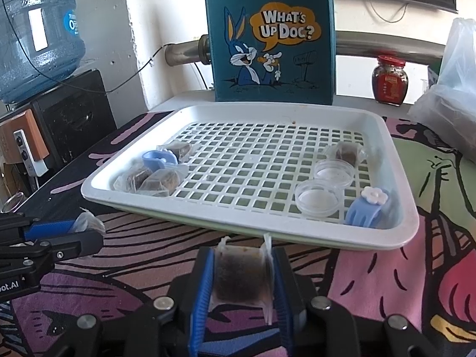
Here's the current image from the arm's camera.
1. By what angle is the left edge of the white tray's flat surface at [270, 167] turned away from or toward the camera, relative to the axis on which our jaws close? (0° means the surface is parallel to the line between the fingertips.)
away by 7 degrees
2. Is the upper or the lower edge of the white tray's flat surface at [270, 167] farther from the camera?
upper
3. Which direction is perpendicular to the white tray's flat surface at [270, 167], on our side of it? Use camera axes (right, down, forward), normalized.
x=-0.12, y=-0.83, z=-0.55
